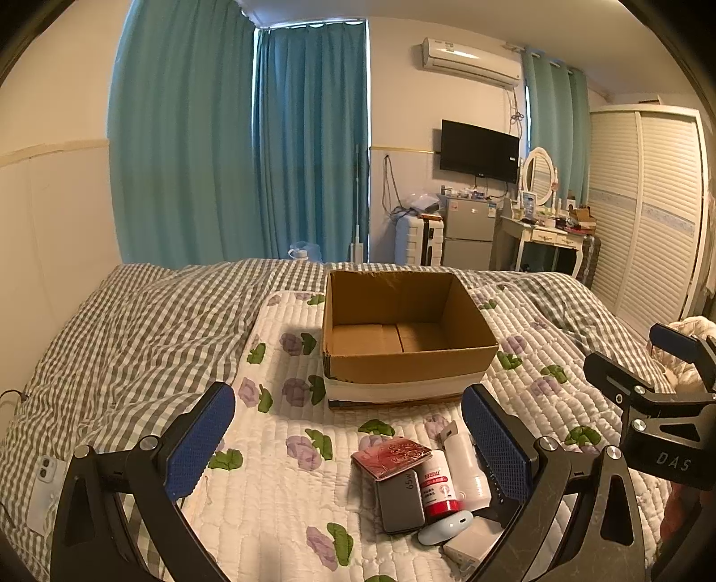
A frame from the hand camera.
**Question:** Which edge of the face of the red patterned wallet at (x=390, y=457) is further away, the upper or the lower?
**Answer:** upper

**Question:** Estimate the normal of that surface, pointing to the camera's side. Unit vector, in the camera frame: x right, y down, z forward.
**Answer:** [-0.19, -0.98, 0.09]

